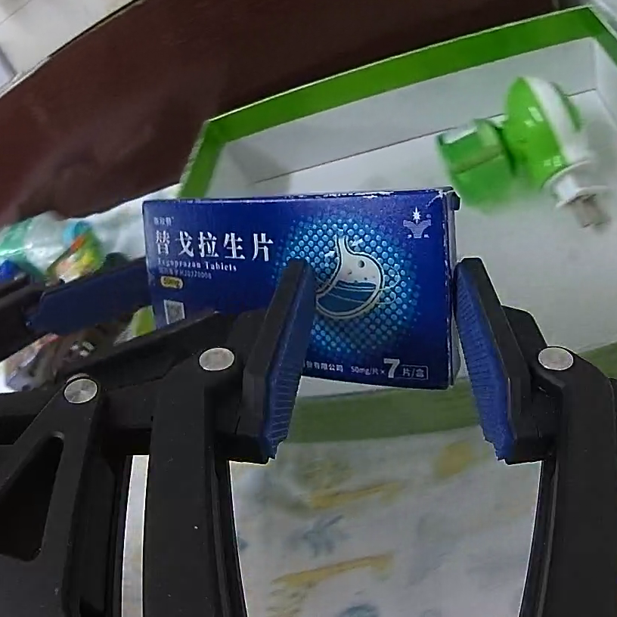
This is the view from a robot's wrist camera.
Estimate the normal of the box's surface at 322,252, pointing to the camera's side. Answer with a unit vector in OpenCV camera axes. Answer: [-0.50, 0.18, -0.85]
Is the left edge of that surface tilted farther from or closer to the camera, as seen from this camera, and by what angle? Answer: 28° farther
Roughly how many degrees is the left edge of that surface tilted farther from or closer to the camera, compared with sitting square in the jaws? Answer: 21° farther
